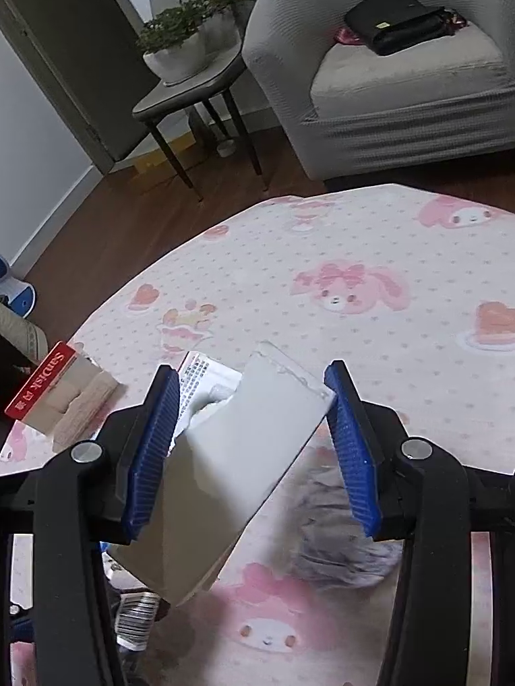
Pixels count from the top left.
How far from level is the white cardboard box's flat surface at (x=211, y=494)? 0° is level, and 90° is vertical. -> 40°.
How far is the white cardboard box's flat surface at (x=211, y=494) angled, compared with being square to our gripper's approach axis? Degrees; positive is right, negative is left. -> 4
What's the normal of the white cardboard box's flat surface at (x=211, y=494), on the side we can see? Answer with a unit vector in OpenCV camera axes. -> [0.07, -0.13, -0.99]
